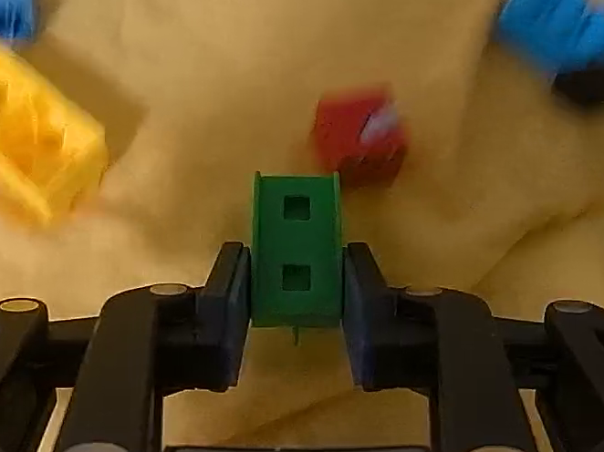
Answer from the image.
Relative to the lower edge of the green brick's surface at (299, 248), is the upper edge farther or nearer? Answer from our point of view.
farther
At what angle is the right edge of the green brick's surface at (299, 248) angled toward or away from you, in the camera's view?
2° toward
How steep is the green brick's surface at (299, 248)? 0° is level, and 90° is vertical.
8°
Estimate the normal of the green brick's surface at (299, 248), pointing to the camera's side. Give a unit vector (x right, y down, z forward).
x=-0.02, y=-0.42, z=-0.91
